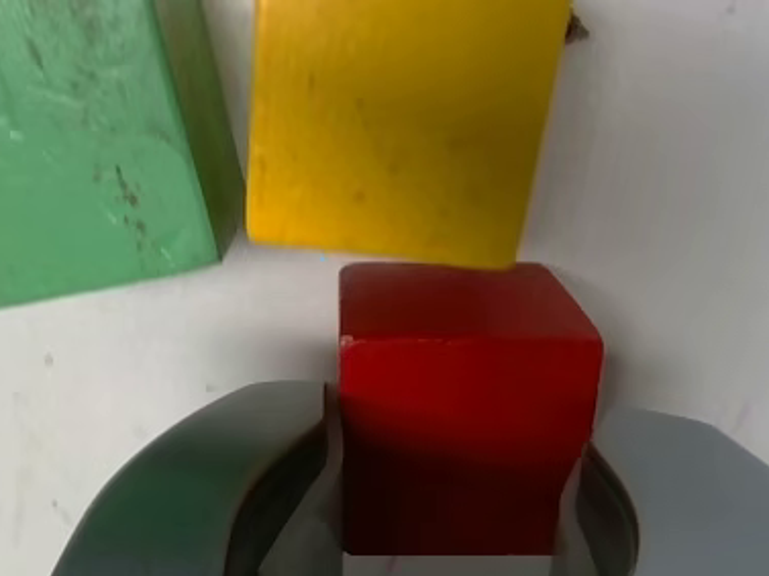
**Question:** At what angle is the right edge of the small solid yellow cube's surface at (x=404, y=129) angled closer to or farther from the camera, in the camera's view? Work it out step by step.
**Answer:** Normal (right, down, forward): (0.05, 0.29, -0.96)
Result: Farther from the camera by 4 degrees.

